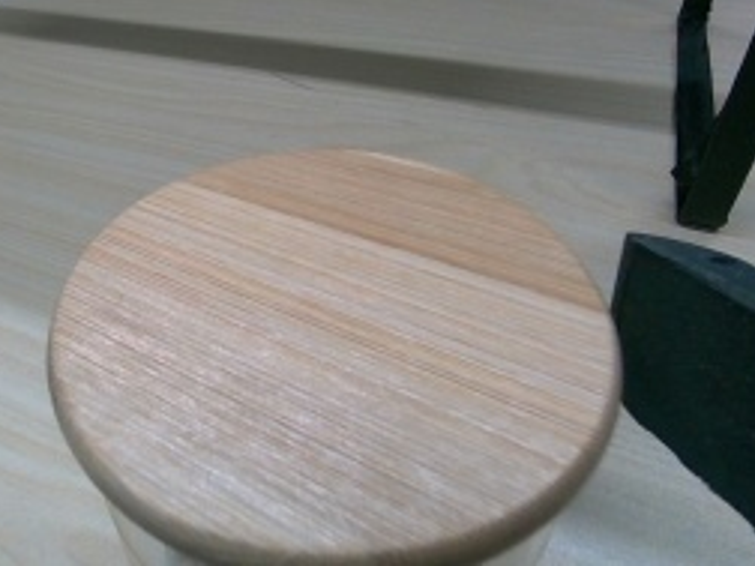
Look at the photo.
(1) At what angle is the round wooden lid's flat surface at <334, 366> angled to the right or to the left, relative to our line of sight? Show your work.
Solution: Normal (right, down, forward): [0.06, -0.73, -0.68]
Result: To the right by 2°
